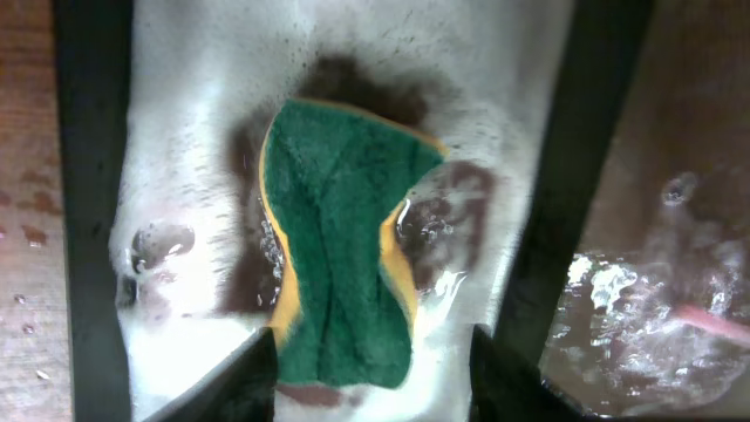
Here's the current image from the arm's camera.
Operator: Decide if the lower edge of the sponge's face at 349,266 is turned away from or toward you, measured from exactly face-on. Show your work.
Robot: Normal (right, down, forward): [0.02, 0.23, -0.97]
Result: away from me
